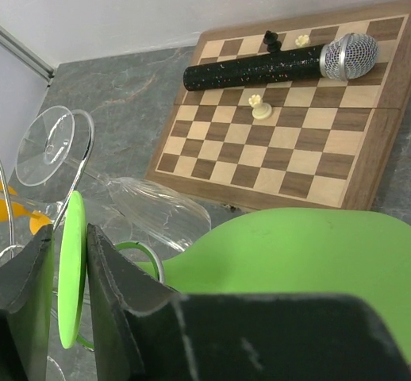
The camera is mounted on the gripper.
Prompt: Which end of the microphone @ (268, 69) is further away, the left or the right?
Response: Left.

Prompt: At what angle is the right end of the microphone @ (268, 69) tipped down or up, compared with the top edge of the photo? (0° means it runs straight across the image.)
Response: Up by 8 degrees.

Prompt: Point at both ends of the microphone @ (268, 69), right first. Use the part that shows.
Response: (377, 53) and (183, 80)

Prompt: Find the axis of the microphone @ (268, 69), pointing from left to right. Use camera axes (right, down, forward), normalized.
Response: x=0.84, y=0.13, z=-0.52

